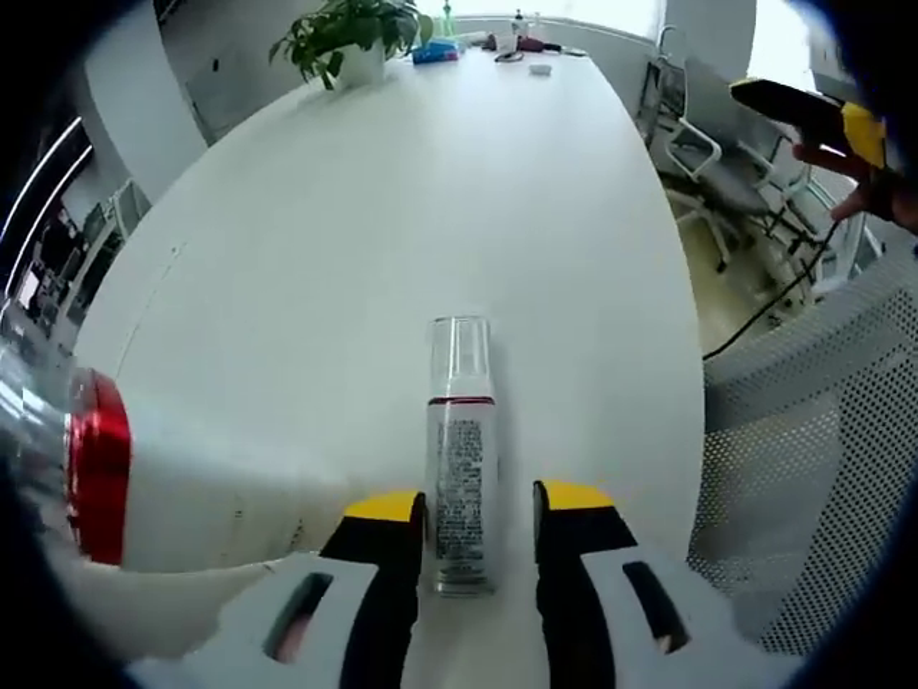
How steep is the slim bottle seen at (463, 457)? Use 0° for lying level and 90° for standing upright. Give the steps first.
Ends: upper (460, 316); lower (467, 595)
Axis, lower to upper (right, down, forward): [-0.02, -0.89, 0.45]
Up: [-0.09, -0.45, -0.89]
Result: 0 degrees
